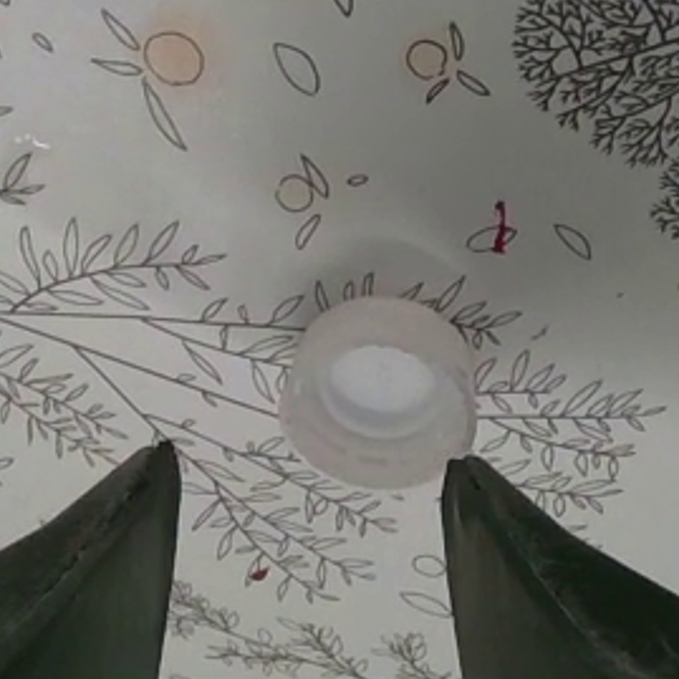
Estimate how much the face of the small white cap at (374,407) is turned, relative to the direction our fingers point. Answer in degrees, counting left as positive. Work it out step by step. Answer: Normal (right, down, forward): [-0.01, 0.23, -0.97]
Fingers: [-0.01, -0.76, 0.65]
Result: 2
